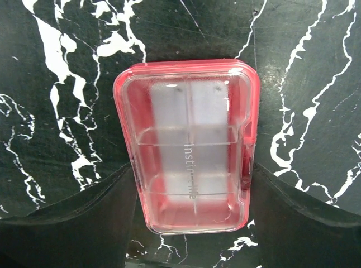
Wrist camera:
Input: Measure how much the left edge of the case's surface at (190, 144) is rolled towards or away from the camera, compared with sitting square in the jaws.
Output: Away from the camera by 3°
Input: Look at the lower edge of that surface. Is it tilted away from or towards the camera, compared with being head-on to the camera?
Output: Away from the camera
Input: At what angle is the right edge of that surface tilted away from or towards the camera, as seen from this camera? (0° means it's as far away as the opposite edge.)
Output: Towards the camera by 4°
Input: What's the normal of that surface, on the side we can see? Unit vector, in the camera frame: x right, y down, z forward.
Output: (-0.10, 0.43, -0.90)
